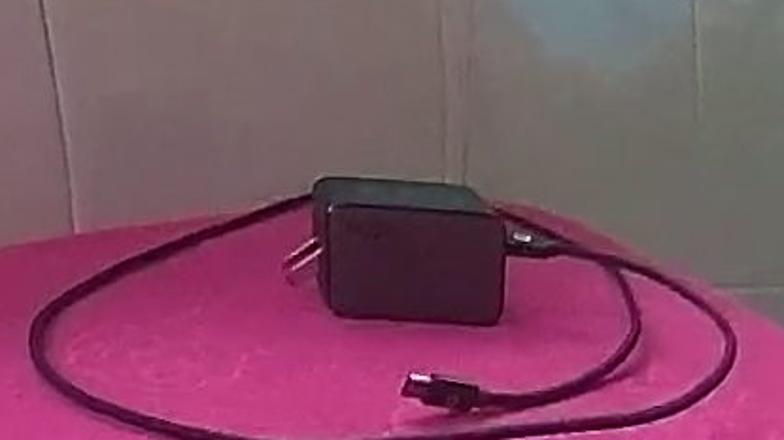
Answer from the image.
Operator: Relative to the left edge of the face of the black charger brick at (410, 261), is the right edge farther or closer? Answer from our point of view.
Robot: Farther.
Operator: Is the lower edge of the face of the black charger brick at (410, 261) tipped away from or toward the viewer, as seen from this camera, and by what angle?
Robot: Away by 14°.
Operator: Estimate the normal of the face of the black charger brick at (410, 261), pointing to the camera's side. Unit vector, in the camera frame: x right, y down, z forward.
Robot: (0.17, 0.20, -0.97)
